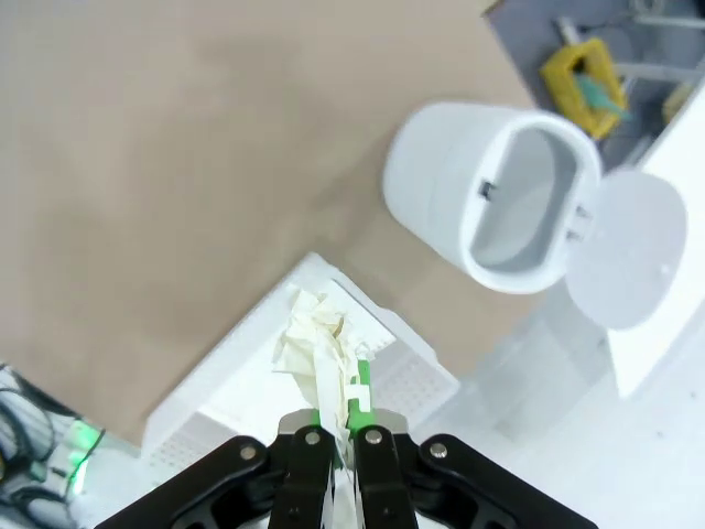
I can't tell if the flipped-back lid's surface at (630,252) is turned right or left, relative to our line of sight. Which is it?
Left

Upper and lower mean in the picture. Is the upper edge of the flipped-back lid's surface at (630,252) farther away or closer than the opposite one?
Farther away

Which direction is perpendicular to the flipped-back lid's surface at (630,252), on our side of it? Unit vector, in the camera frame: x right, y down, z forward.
x=-0.95, y=-0.27, z=-0.16

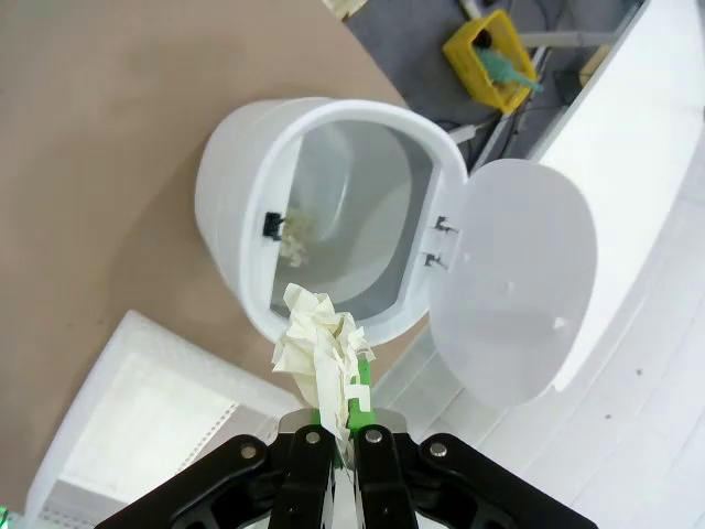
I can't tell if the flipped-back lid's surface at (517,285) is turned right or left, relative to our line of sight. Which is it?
Left

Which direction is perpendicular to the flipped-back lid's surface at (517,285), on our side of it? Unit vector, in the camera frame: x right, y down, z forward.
x=-0.94, y=-0.14, z=-0.32

